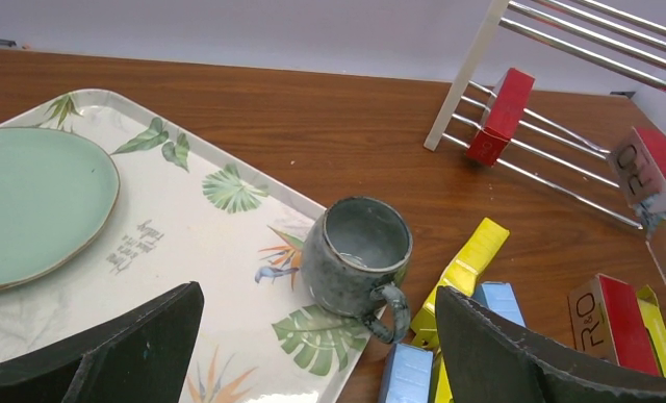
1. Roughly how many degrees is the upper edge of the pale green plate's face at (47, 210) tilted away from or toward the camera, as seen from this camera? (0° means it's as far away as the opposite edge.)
41° away
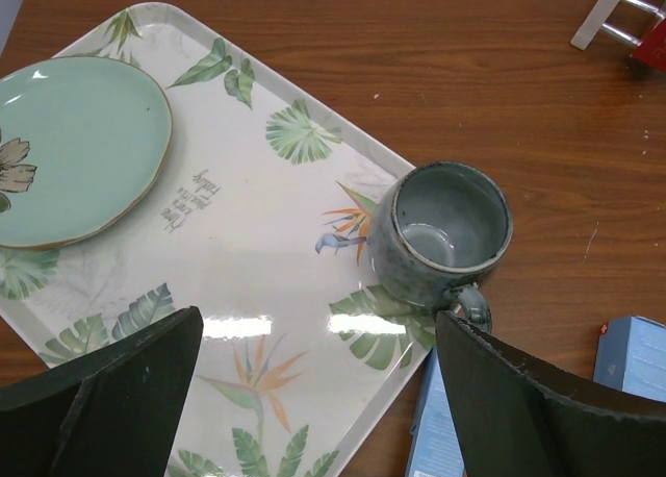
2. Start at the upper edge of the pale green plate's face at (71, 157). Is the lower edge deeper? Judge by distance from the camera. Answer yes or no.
no
